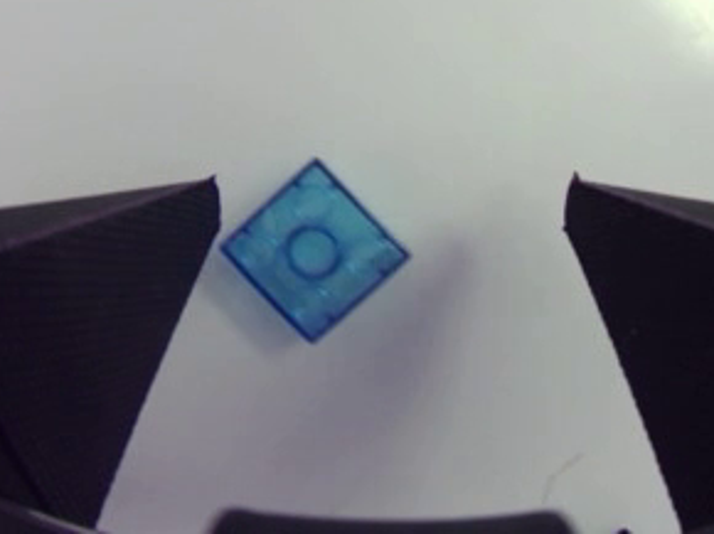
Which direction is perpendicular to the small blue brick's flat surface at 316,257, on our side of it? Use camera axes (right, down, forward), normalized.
(0.00, 0.16, -0.99)

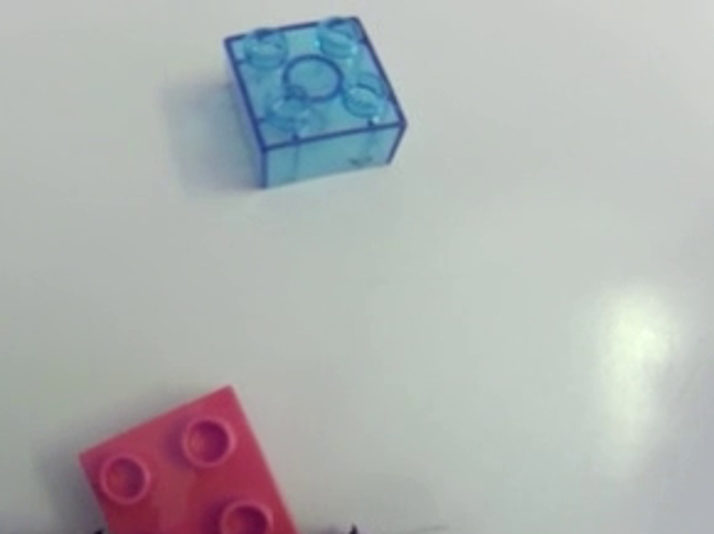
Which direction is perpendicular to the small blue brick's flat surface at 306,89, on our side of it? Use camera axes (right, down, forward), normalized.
(0.20, -0.23, -0.95)

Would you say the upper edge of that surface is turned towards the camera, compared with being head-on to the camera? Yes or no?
No

